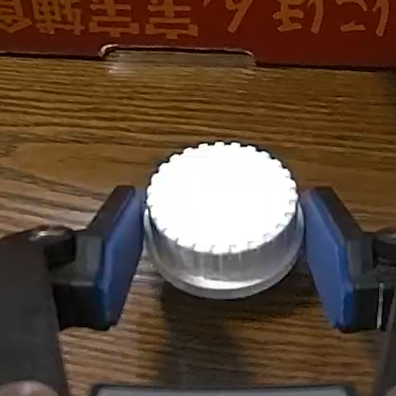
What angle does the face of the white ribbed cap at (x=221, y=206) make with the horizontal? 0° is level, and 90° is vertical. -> 3 degrees.
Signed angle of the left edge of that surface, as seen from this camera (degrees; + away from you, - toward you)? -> 3
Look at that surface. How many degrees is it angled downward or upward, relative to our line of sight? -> 41 degrees up.
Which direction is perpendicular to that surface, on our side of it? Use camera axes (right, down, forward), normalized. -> x=-0.06, y=-0.66, z=-0.75
